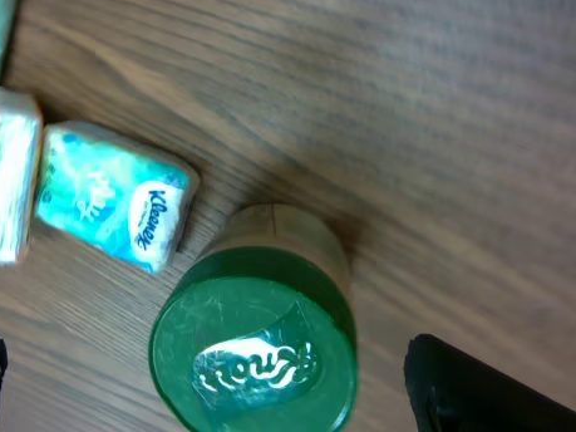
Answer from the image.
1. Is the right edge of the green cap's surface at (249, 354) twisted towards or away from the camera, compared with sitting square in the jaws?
Towards the camera.
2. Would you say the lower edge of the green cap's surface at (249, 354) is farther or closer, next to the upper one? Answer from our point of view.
Farther.
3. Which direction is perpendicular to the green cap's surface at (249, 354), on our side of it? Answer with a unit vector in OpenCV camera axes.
(-0.06, 0.21, -0.98)
